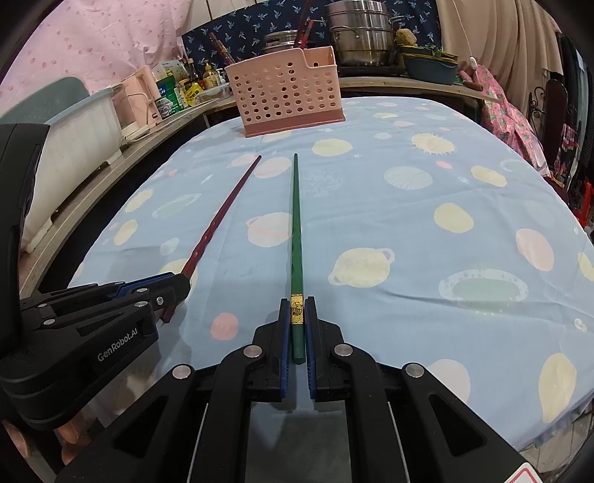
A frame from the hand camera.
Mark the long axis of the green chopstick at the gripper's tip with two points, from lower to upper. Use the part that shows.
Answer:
297,364 and 295,153
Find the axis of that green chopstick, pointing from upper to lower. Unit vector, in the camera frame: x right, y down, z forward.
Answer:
[0.01, 0.67, -0.74]
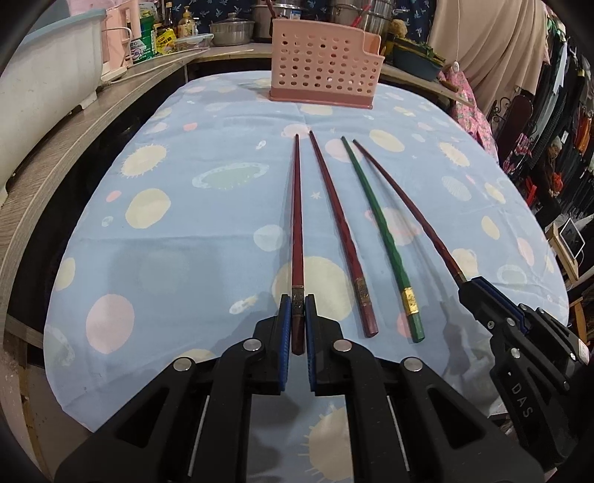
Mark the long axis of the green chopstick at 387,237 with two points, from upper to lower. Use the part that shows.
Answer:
342,136 and 419,341
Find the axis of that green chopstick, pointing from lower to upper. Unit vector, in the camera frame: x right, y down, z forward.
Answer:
[-0.10, -0.82, 0.56]
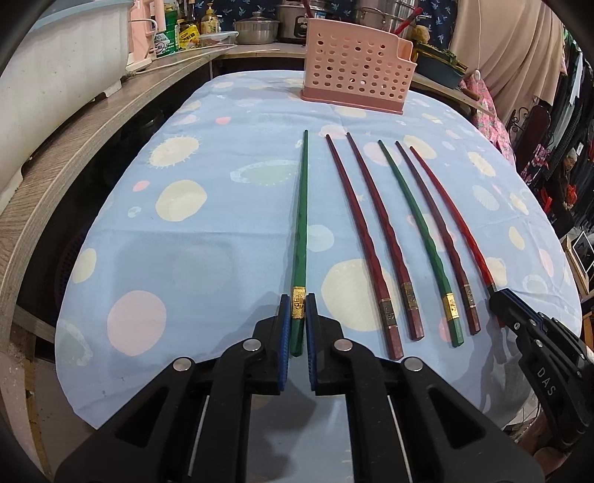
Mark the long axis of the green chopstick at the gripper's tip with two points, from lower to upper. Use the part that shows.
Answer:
295,356 and 305,130
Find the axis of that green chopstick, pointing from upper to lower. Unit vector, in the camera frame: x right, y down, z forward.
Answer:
[-0.05, 0.80, -0.60]
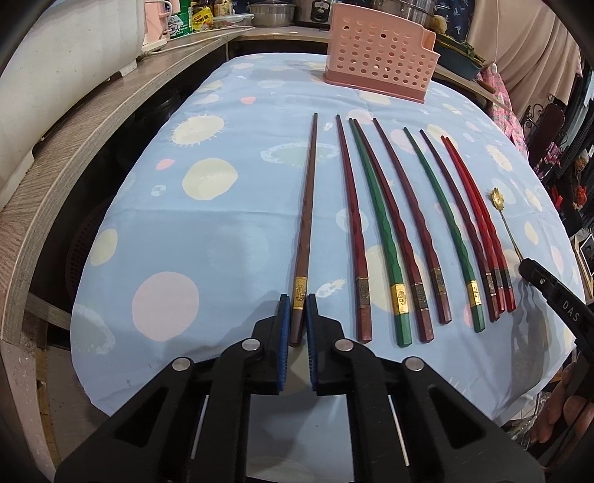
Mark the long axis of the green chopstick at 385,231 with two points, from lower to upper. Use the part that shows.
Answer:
405,346 and 350,118
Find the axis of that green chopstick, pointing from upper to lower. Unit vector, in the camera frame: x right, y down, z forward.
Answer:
[0.01, 0.86, -0.51]
